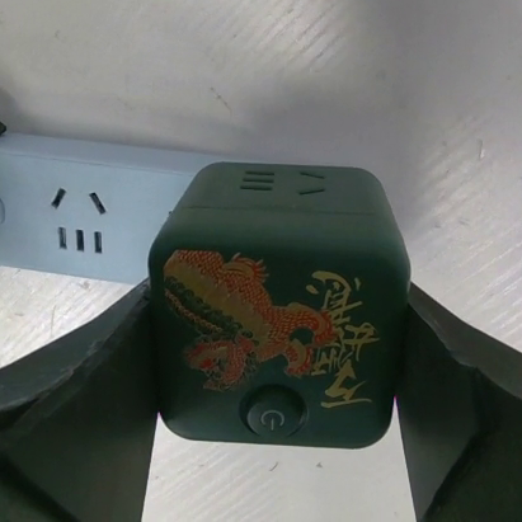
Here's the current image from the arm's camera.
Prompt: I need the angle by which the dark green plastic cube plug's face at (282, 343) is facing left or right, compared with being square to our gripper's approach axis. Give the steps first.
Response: Normal (right, down, forward): (-0.08, 0.44, -0.90)
Fingers: (0.02, -0.82, 0.57)
Result: left by 2°

